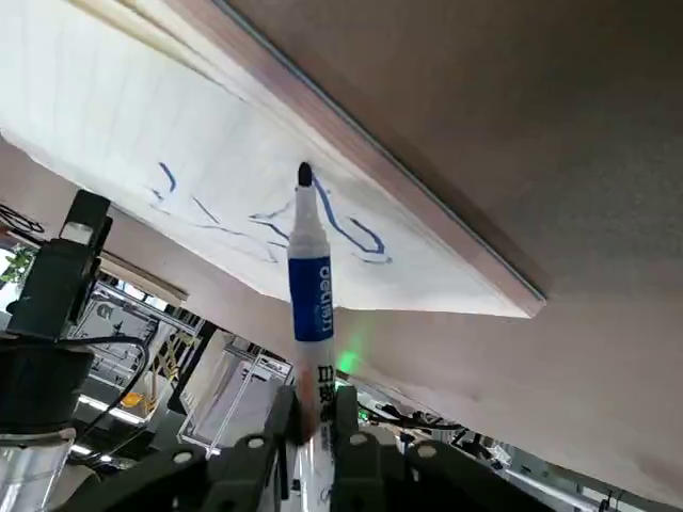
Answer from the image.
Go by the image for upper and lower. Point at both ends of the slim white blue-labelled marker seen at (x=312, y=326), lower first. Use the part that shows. (x=321, y=511) and (x=304, y=162)
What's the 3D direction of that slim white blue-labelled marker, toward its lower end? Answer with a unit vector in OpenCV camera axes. [0.03, 0.98, 0.17]
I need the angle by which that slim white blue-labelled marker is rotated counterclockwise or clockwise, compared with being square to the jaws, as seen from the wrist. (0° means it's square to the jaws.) Counterclockwise by 1 deg.
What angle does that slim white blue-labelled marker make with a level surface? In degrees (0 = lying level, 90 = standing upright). 50 deg.
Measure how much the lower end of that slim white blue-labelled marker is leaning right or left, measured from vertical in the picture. Right by 3 deg.
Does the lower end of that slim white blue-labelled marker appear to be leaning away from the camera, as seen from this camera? Yes.
